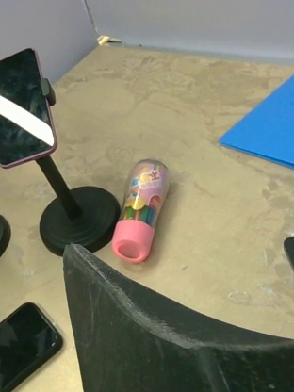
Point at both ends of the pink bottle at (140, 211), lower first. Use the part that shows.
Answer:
(126, 260) and (154, 160)
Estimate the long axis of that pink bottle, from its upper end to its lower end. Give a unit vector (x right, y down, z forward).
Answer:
x=-0.21, y=0.79, z=-0.57
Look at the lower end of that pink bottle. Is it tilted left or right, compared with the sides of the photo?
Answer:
left
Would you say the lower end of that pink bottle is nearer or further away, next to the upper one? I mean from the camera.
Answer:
nearer
